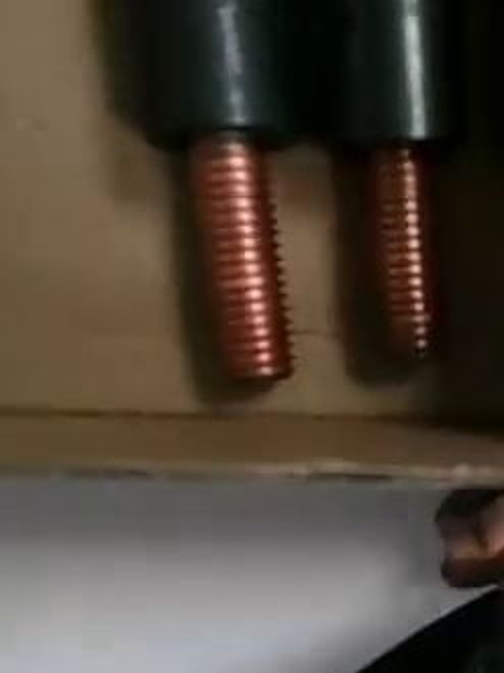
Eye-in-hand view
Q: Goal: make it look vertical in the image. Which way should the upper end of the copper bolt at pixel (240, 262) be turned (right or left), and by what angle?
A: turn it right by 7 degrees
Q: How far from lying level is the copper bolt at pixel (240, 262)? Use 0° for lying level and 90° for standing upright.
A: 2 degrees
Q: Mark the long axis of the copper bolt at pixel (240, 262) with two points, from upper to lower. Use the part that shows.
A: (224, 135) and (256, 380)
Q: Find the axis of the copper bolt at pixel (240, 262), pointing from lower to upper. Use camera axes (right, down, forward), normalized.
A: (-0.10, -1.00, 0.03)
